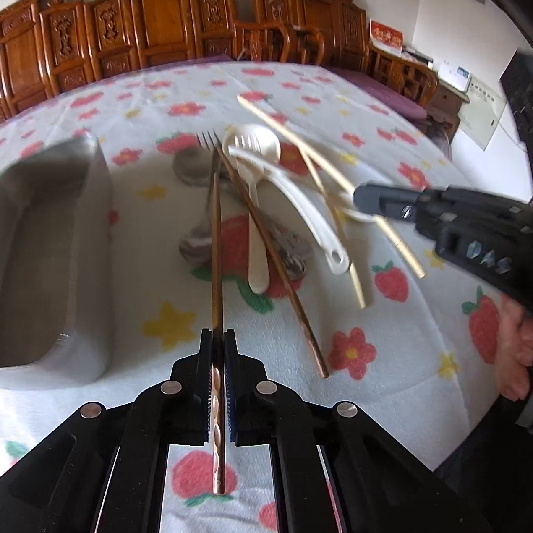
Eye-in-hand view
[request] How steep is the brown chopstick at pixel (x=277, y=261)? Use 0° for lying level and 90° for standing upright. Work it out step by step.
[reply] Ends: lower (x=326, y=377); upper (x=218, y=148)
Axis, upper to lower (right, down, forward): (0.37, 0.83, -0.41)
Up: (0.14, -0.54, -0.83)
Result: 3 degrees
